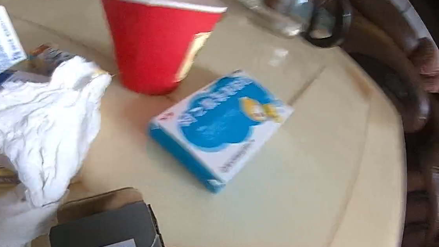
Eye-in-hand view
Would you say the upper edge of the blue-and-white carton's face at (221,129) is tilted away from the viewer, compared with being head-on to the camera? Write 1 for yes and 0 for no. 1
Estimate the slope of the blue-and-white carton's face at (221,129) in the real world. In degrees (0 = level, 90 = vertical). 3°.
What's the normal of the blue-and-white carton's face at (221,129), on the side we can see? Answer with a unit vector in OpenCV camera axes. (0.32, -0.62, -0.72)
